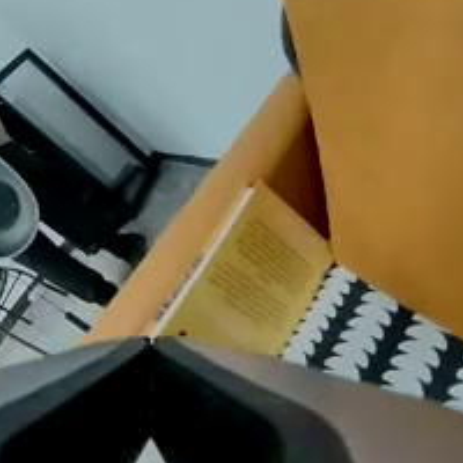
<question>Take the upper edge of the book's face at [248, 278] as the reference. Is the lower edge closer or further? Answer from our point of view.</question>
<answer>Further.</answer>
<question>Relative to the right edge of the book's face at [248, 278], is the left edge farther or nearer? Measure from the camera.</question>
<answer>Nearer.</answer>
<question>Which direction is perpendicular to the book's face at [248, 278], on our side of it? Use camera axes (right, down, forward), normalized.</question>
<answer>[0.50, 0.10, -0.86]</answer>
